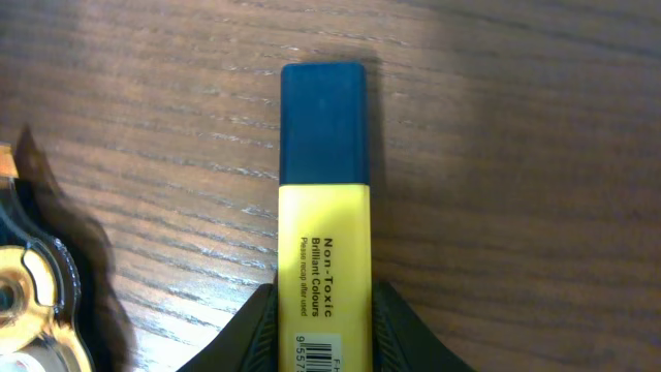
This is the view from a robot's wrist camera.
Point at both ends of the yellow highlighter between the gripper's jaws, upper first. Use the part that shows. <325, 62> and <324, 371>
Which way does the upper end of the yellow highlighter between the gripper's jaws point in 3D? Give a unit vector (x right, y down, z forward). x=0.00, y=-0.99, z=0.10
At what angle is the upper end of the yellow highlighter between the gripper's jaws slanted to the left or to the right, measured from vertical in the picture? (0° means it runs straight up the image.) 0 deg.
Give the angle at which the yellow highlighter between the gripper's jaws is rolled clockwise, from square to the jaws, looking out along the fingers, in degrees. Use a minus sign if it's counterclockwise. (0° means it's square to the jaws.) 0
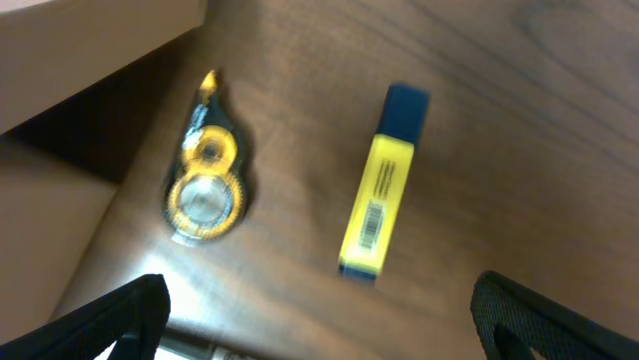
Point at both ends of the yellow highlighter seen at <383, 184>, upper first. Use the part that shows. <411, 86> and <355, 279>
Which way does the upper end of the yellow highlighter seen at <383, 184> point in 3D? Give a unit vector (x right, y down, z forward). x=0.29, y=-0.96, z=0.07
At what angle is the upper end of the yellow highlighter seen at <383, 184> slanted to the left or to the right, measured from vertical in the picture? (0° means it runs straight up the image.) Right by 16 deg.
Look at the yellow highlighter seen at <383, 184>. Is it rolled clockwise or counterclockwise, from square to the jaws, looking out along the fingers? CW.
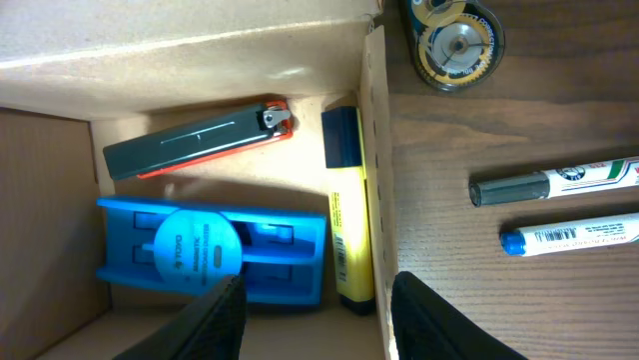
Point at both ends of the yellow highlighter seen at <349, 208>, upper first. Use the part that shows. <340, 107> and <358, 314>
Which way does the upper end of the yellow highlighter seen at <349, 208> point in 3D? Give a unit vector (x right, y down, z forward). x=-0.09, y=-1.00, z=-0.04
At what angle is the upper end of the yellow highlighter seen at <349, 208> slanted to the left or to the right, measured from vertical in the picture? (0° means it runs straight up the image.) Left by 5 deg.
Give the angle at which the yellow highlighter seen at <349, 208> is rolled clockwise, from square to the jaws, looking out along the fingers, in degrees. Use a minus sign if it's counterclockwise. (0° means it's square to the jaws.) -6
